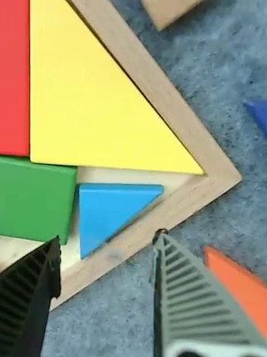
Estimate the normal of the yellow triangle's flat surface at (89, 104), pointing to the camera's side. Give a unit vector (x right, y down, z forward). (0.09, 0.33, -0.94)
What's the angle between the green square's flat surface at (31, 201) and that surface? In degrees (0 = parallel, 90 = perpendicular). 1°
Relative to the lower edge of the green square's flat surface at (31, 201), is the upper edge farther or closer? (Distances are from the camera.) Closer
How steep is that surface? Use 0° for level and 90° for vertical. 1°
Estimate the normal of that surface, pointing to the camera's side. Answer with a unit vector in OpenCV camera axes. (0.08, 0.35, -0.93)
